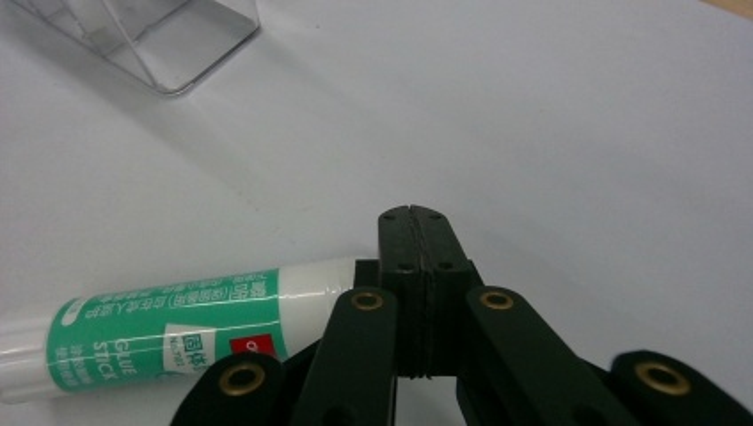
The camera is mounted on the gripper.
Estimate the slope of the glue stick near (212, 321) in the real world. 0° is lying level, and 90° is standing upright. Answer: 0°
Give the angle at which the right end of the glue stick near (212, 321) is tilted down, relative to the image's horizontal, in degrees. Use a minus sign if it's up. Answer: -12
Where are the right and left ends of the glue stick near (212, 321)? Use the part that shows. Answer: (360, 290) and (0, 367)
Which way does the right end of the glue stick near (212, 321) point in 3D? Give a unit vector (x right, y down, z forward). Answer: (0.97, -0.18, 0.13)
